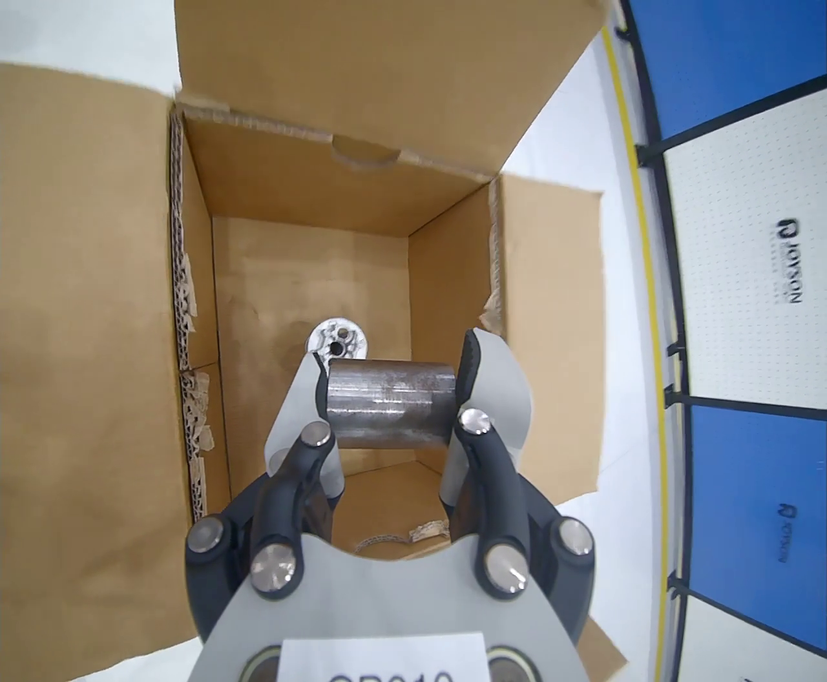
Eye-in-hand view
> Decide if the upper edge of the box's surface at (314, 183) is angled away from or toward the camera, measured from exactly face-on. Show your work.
Normal (right, down, forward): [0.03, 1.00, -0.01]
Result: Toward
